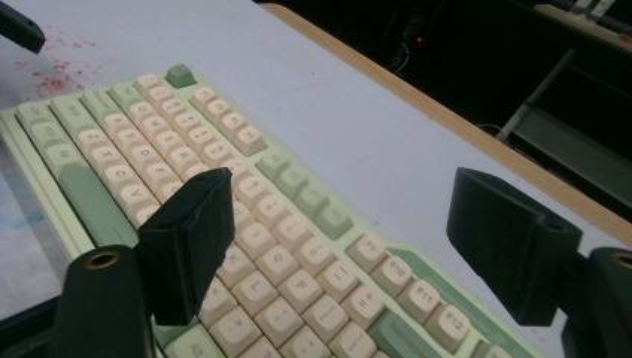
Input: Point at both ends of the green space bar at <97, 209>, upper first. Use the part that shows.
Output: <68, 165> and <124, 251>
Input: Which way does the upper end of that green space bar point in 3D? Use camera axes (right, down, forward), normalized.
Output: x=-0.69, y=-0.61, z=0.39
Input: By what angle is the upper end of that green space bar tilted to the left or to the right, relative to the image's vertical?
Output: to the left by 33 degrees
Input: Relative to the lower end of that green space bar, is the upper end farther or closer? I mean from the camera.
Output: farther
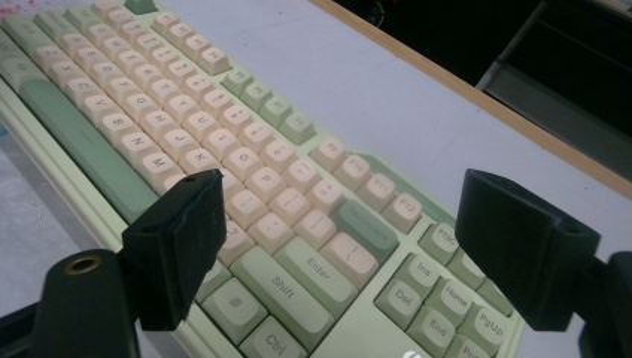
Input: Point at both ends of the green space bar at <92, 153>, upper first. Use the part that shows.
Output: <28, 81> and <144, 212>
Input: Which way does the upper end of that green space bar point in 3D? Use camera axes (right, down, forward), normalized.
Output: x=-0.73, y=-0.62, z=0.28
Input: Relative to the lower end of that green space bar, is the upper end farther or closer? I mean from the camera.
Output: farther
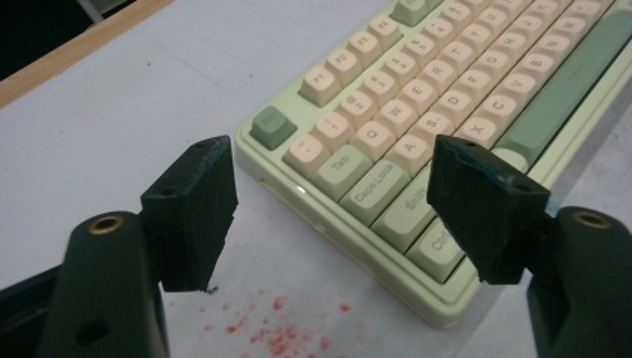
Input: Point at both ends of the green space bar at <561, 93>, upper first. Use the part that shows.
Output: <627, 11> and <512, 156>
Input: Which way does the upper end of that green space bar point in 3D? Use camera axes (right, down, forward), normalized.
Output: x=0.68, y=-0.67, z=0.28
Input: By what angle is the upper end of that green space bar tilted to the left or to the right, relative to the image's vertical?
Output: to the right by 38 degrees
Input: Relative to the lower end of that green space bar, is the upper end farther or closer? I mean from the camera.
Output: farther
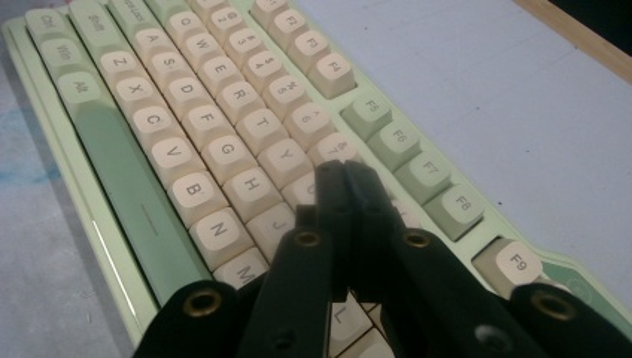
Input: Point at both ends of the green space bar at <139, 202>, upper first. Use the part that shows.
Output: <91, 103> and <184, 292>
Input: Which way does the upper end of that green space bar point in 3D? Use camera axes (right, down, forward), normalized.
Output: x=-0.57, y=-0.74, z=0.34
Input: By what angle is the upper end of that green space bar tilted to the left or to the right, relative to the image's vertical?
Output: to the left by 26 degrees
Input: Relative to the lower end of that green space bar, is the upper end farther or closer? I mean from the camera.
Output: farther
